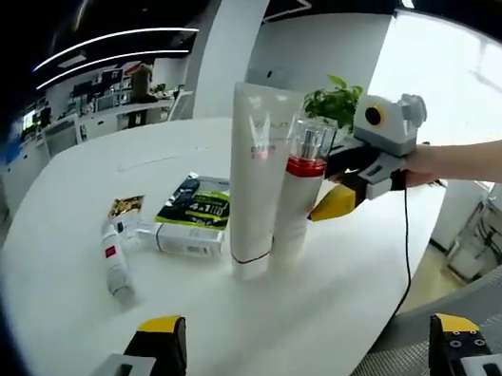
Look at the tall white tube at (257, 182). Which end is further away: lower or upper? the lower end
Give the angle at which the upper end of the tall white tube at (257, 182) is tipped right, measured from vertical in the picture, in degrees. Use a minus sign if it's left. 8
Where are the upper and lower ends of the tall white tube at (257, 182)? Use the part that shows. (274, 86) and (248, 279)
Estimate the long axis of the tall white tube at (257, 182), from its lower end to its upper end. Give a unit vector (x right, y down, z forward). (0.09, -0.91, -0.41)
